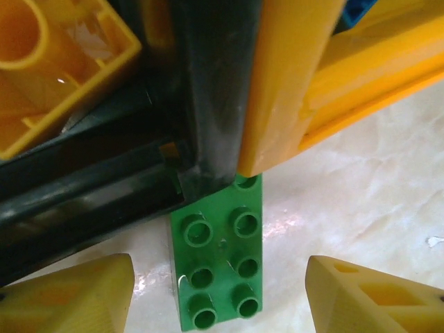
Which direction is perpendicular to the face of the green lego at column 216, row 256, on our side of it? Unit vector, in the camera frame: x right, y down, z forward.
x=0.31, y=0.22, z=-0.93
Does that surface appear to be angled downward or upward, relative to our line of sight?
down
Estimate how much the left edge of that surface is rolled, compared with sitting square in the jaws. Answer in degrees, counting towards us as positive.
18
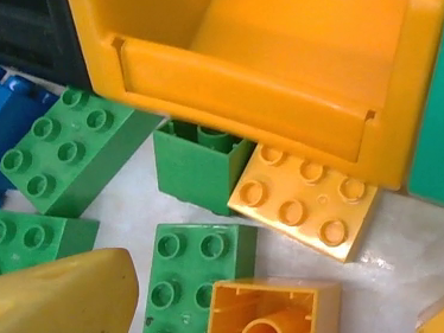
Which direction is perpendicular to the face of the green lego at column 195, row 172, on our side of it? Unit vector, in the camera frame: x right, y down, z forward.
x=-0.54, y=0.51, z=-0.67
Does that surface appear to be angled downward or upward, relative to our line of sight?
down
